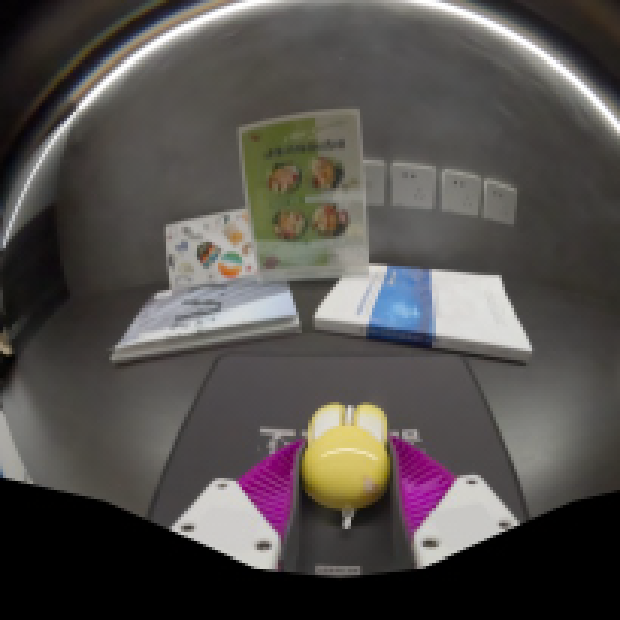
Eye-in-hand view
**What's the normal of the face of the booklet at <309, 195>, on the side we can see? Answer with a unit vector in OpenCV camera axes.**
[-0.14, 0.47, -0.87]

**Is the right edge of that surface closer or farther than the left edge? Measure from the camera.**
closer

